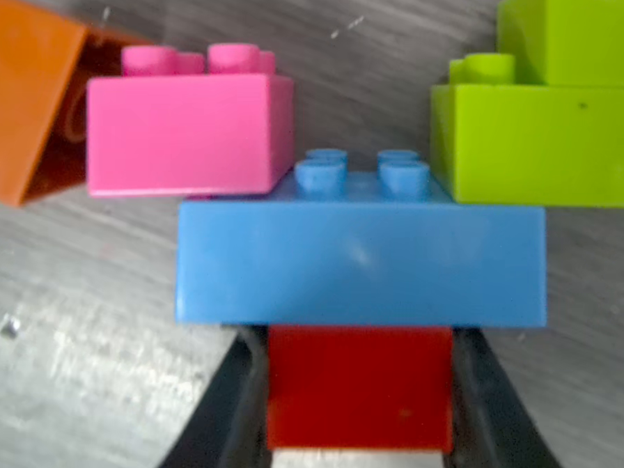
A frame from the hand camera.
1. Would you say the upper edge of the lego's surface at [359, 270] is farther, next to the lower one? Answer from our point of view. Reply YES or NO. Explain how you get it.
Normal (right, down, forward): (-0.13, 0.28, -0.95)
Result: NO
